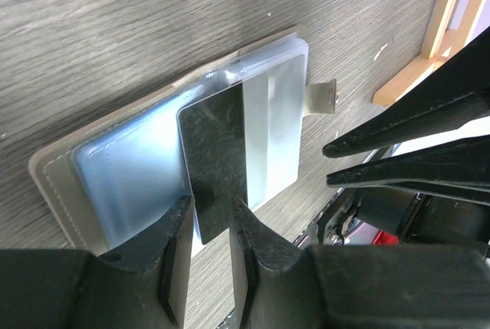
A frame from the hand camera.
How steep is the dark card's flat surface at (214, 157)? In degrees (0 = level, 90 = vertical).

5 deg.

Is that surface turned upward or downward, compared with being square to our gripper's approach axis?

Upward.

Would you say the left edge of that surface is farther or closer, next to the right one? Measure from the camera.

Closer.

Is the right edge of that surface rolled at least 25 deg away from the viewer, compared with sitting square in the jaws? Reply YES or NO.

YES

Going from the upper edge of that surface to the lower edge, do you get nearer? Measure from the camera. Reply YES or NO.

NO

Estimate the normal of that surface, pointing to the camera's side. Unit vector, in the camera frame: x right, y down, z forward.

(0.71, 0.39, -0.59)

